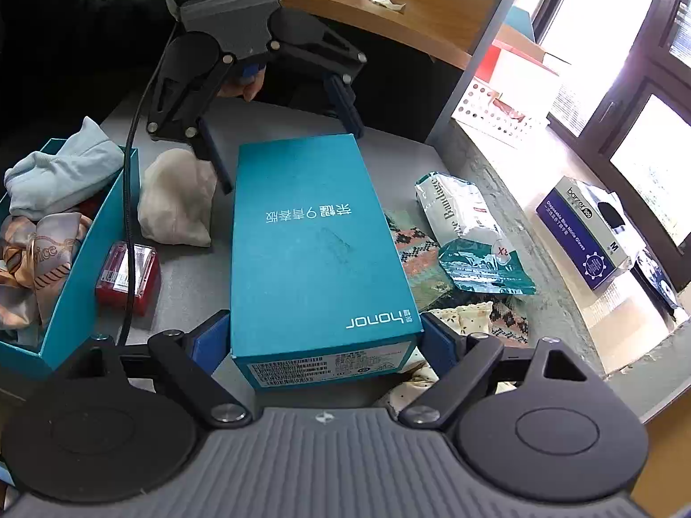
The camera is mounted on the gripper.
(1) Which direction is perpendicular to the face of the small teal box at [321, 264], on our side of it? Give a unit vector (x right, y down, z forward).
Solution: [0.03, -0.58, -0.81]
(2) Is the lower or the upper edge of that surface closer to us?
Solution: The lower edge.
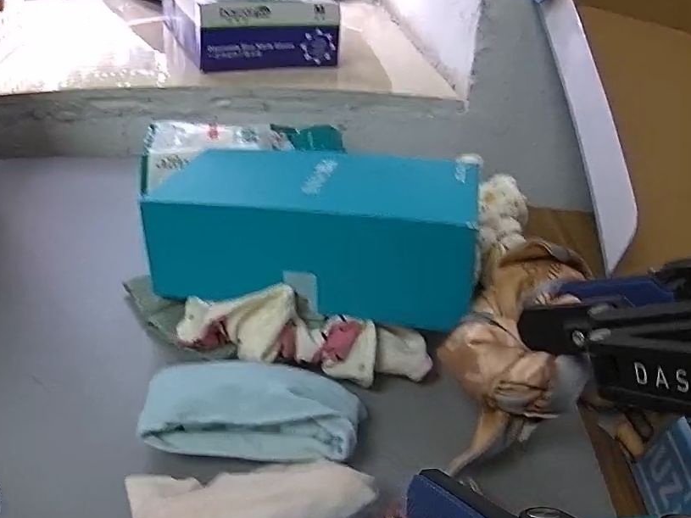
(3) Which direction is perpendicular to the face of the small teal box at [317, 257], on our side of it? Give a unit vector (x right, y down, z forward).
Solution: [-0.20, 0.42, -0.88]
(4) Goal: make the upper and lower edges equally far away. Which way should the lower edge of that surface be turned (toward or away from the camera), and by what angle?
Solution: Turn it 26° toward the camera.
